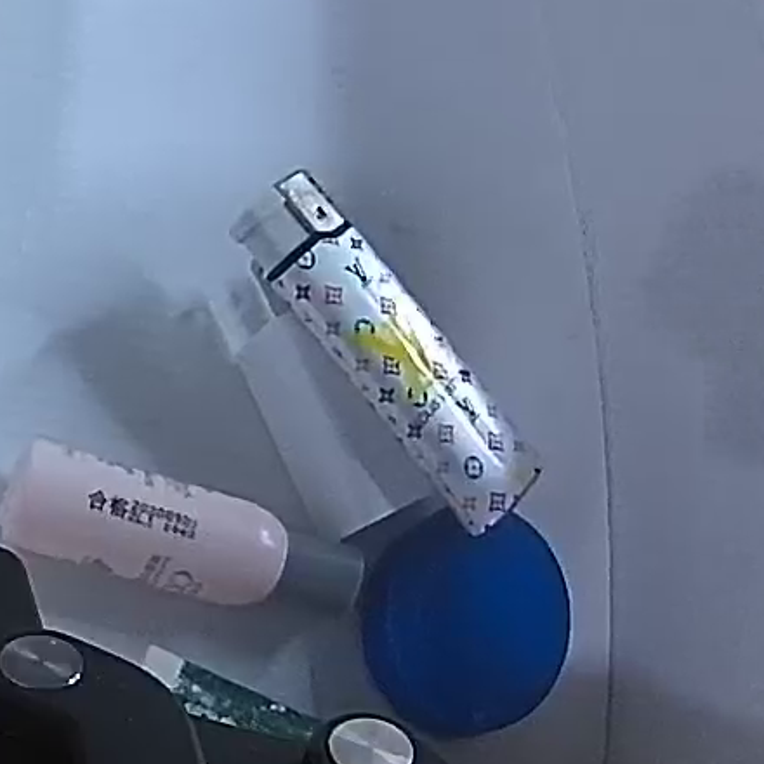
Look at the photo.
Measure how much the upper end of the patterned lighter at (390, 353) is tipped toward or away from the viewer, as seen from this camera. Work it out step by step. Ends: upper (259, 201); lower (513, 509)
Axis, lower to upper (right, down, forward): (-0.65, -0.76, -0.06)
Result: 3 degrees toward
